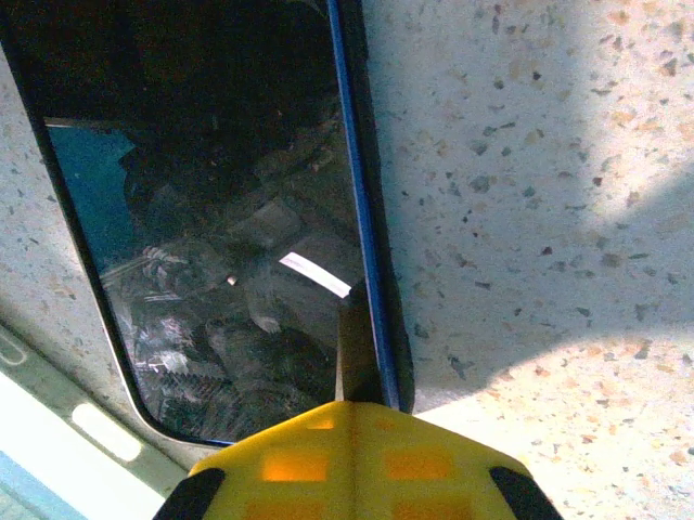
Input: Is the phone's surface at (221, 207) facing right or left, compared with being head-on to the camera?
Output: Left.
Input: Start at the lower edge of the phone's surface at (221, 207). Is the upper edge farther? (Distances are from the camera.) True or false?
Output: False.
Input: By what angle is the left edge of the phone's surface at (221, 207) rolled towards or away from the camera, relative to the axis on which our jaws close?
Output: 13° away.
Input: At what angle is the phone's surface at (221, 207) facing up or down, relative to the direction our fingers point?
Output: 6° up.
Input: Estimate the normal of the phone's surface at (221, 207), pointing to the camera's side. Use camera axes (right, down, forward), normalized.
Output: [-0.23, 0.33, -0.91]
